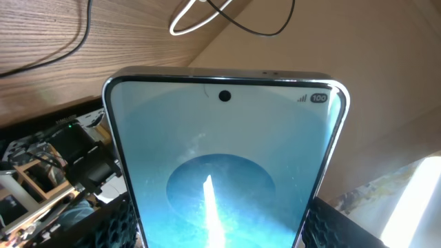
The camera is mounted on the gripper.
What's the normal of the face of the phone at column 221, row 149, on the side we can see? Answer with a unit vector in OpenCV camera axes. [-0.03, 0.50, -0.87]
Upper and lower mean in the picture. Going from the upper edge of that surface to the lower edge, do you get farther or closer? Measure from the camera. Farther
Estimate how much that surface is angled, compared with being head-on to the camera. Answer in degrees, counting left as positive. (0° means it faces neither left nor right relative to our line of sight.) 2
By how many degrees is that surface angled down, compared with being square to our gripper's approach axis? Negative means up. 4
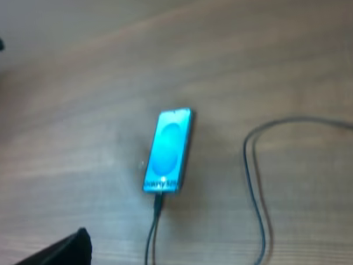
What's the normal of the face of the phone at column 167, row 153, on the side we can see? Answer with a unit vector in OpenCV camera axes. [-0.54, -0.45, -0.71]
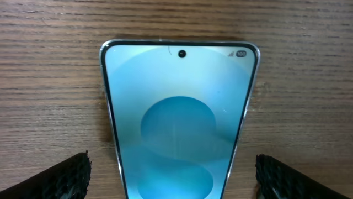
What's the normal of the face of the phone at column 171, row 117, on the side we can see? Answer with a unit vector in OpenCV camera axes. [0.07, 0.47, -0.88]
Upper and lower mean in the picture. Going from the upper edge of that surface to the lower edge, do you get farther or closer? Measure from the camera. Farther
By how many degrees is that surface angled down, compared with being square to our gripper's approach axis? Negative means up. 2
